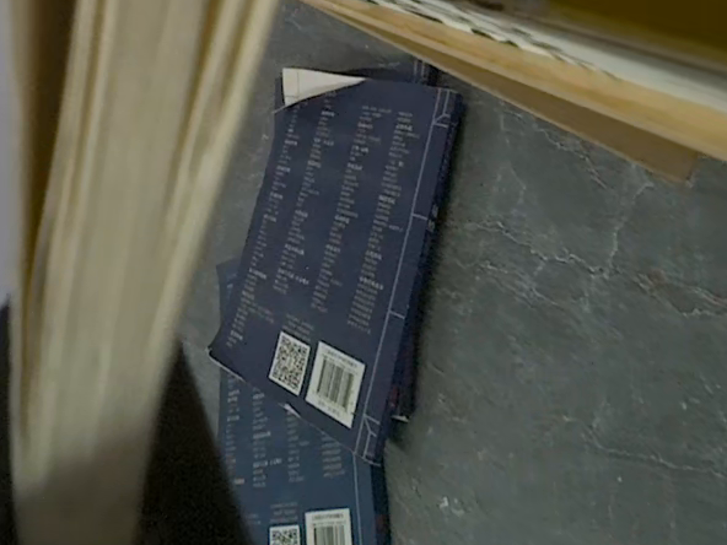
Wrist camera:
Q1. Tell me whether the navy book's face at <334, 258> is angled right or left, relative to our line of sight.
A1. left

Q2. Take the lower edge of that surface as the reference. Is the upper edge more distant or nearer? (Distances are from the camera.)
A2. more distant

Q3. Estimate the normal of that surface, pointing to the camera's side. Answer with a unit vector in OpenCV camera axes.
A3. x=-0.61, y=-0.24, z=-0.76

